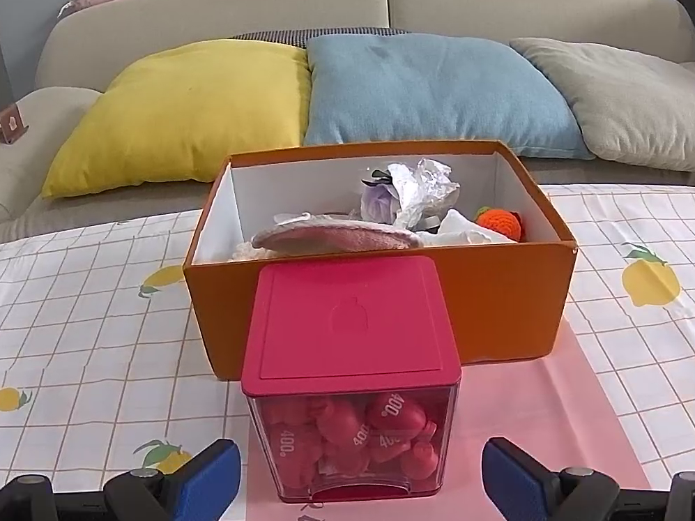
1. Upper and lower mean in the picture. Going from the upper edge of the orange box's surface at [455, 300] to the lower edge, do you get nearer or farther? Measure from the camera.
farther
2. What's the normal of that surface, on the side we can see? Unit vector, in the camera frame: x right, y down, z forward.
(0.04, 0.56, -0.83)
